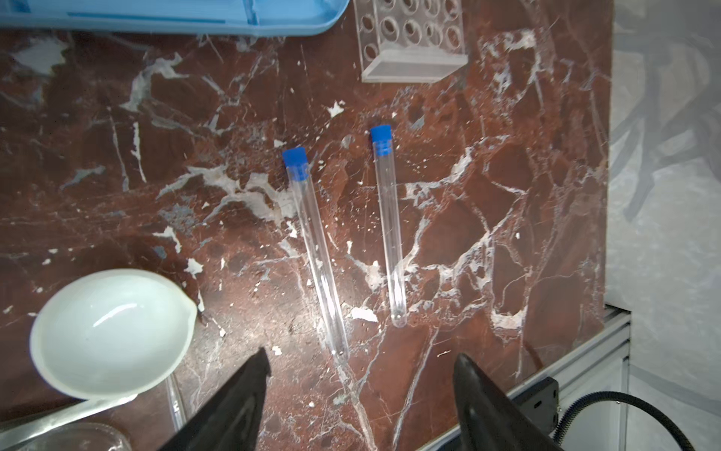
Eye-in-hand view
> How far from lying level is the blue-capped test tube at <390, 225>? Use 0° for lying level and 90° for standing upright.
5 degrees
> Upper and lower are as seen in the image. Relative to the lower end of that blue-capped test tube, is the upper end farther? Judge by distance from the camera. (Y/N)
N
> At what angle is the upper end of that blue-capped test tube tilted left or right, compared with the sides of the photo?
5 degrees left
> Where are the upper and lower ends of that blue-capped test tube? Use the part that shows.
<381, 125> and <400, 327>
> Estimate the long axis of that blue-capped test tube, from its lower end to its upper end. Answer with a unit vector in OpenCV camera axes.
[-0.13, -0.96, -0.25]
